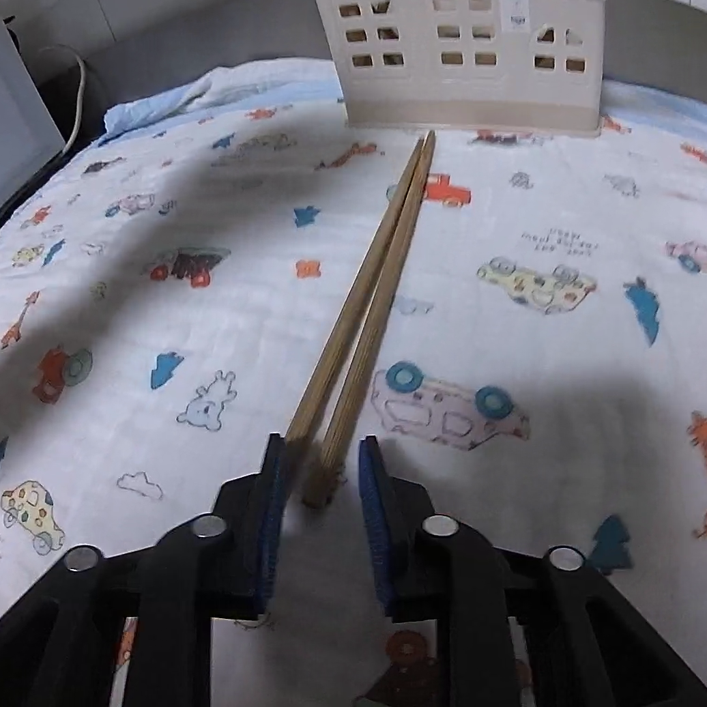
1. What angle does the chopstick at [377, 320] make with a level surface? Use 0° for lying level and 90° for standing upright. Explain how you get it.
Ends: upper [433, 131]; lower [313, 507]
Axis, lower to upper (right, down, forward): (0.28, -0.81, 0.52)
Up: (-0.15, -0.58, -0.80)
Result: 0 deg
